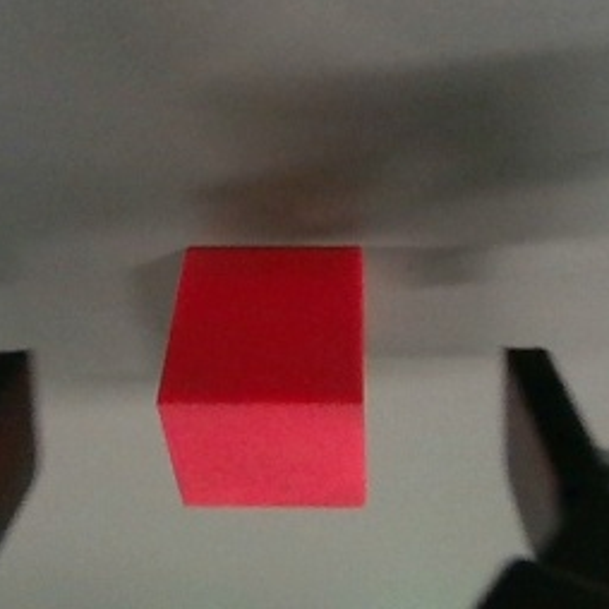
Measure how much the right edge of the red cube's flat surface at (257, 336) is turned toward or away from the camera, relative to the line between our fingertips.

0°

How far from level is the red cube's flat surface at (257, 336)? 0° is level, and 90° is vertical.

89°

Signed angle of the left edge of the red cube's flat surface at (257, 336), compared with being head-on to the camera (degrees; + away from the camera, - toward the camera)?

5

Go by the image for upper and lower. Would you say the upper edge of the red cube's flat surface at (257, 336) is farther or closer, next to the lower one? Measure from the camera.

farther

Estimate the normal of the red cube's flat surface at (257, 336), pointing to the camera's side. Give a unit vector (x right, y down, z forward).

(-0.03, -0.60, -0.80)

